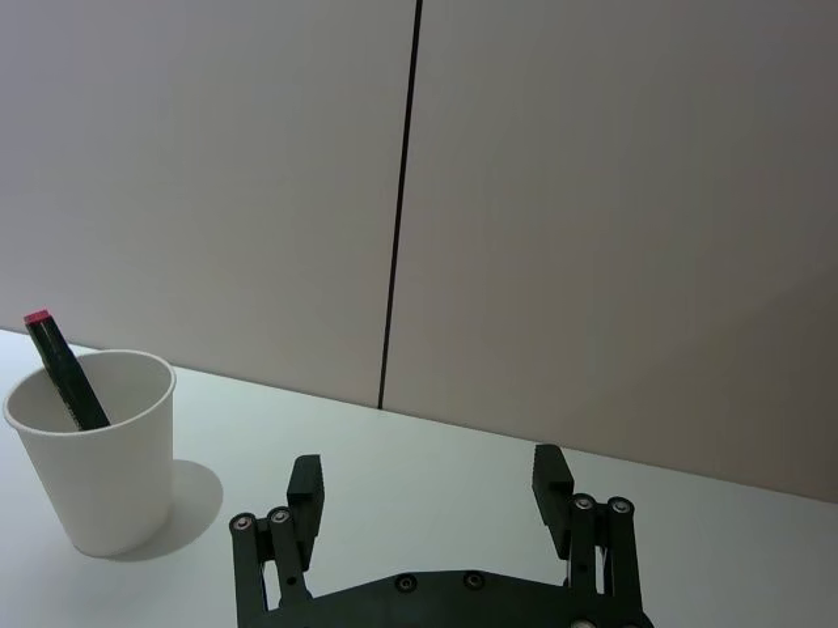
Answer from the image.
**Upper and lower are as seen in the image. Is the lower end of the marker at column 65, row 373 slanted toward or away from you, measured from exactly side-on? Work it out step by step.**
Ends: lower column 96, row 431; upper column 33, row 312
Axis, upper to lower (right, down, forward): [0.25, 0.92, 0.32]
Result: away

